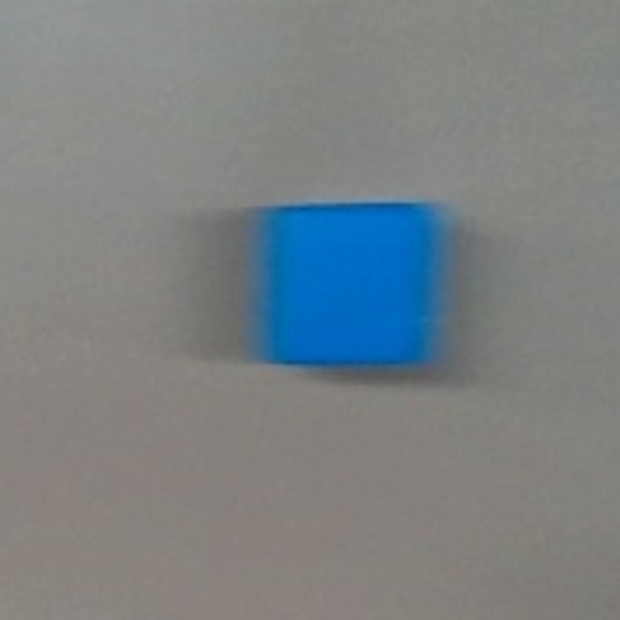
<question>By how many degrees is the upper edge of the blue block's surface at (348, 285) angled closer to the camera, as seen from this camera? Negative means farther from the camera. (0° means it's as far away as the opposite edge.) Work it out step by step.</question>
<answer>Normal (right, down, forward): (-0.03, 0.03, -1.00)
Result: 1</answer>
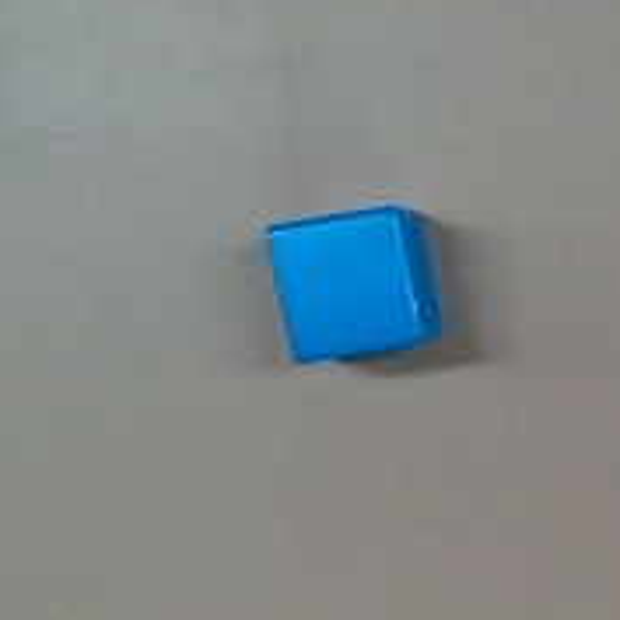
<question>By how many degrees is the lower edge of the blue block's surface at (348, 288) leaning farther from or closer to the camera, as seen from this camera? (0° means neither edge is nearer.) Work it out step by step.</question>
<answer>Normal (right, down, forward): (-0.26, 0.00, -0.96)
Result: Closer by 1 deg.</answer>
